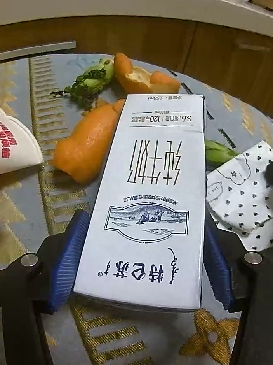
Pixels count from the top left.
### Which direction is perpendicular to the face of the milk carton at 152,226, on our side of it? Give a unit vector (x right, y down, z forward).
x=-0.13, y=-0.55, z=-0.83

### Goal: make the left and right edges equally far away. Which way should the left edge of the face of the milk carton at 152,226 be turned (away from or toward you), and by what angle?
turn it 5 degrees toward me

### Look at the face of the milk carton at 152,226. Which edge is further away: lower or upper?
the upper edge

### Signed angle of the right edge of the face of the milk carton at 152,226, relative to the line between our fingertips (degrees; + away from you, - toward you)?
-7

